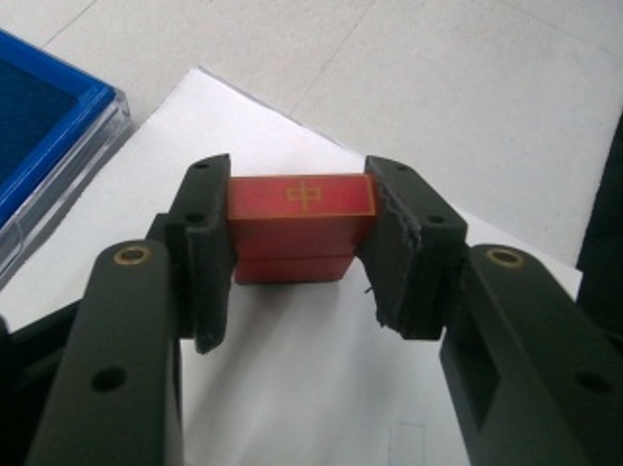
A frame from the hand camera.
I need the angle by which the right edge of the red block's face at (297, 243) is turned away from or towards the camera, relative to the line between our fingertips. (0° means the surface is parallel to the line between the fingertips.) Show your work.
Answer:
Normal (right, down, forward): x=0.15, y=0.79, z=-0.60
Line between the fingertips: x=0.99, y=0.00, z=0.10
Result: away by 5 deg
